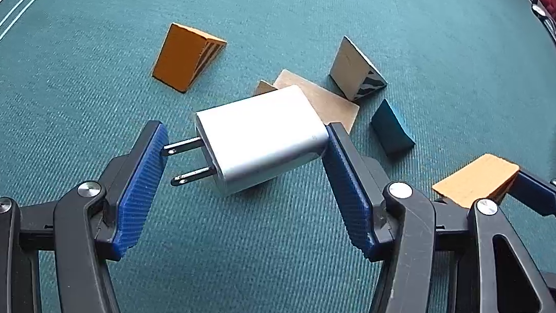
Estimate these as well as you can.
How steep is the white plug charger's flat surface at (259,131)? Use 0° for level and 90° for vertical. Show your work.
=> Normal (right, down, forward): [0.18, -0.40, -0.90]
Up: [0.17, -0.42, -0.89]
Result: 1°
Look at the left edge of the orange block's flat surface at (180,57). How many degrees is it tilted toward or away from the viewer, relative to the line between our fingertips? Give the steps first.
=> Normal (right, down, forward): [-0.13, 0.26, -0.96]
Line between the fingertips: [0.99, -0.02, 0.12]
Result: away by 14°
